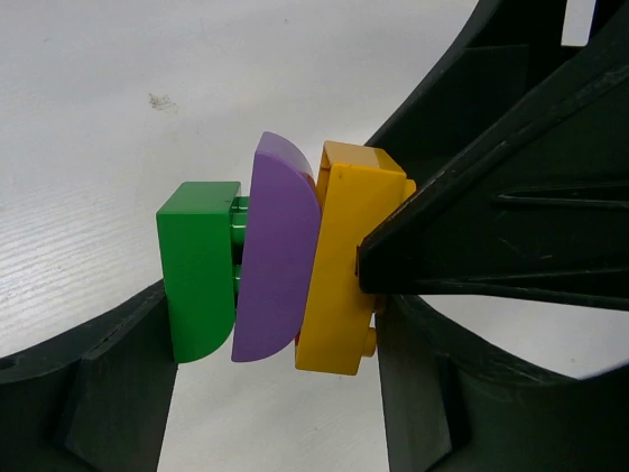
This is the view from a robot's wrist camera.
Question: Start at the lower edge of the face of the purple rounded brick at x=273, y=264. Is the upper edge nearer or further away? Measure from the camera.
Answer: nearer

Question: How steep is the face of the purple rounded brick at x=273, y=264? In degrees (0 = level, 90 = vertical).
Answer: 39 deg

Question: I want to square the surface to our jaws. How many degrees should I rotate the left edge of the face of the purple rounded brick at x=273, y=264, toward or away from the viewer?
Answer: turn it 1 deg away from the viewer

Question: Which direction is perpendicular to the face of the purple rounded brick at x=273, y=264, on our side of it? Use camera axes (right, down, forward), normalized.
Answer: (0.05, 0.36, -0.93)

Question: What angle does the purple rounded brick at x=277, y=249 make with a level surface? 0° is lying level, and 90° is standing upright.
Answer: 36 deg

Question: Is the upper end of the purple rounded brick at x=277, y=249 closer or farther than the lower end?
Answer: closer

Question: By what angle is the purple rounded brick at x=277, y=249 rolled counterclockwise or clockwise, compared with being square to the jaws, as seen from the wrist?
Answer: 9 deg CW

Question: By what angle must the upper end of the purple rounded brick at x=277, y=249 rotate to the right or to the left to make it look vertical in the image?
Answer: turn it 8 deg left

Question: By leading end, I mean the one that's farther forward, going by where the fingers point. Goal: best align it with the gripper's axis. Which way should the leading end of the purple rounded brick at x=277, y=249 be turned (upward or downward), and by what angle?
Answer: turn it 60 deg down

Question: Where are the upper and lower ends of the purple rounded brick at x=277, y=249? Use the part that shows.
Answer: x=293, y=136 and x=260, y=364

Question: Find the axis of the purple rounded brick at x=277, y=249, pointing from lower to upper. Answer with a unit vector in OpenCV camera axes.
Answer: (0.16, -0.93, -0.34)

